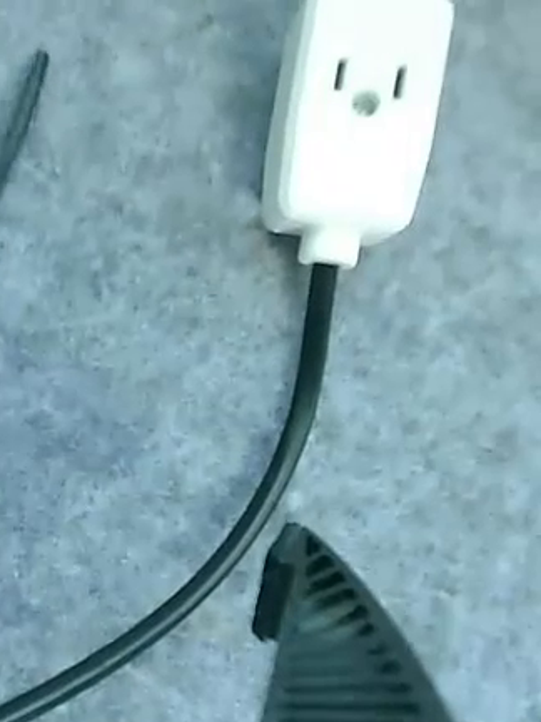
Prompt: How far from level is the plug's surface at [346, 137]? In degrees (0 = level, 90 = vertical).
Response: 14 degrees.

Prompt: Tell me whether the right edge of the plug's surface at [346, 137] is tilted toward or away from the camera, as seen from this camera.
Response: Away.

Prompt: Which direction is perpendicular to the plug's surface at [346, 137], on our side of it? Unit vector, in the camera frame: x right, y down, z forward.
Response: (0.23, -0.02, -0.97)

